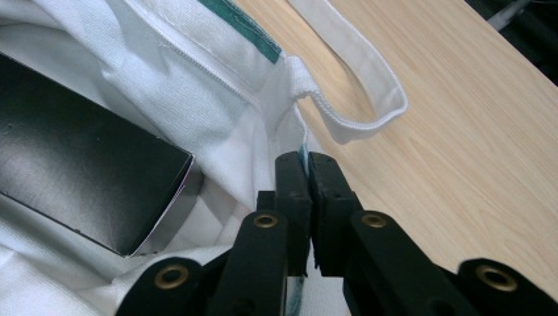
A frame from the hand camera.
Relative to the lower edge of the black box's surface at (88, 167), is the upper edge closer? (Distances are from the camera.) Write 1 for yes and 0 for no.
0
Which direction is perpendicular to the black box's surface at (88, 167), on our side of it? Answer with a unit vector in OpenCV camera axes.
(0.20, -0.28, -0.94)
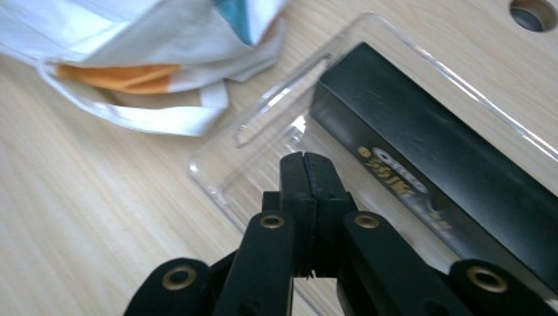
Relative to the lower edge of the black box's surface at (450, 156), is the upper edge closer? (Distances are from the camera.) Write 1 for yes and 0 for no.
0
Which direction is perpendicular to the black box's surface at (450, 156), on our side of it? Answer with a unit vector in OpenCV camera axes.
(0.00, -0.28, -0.96)
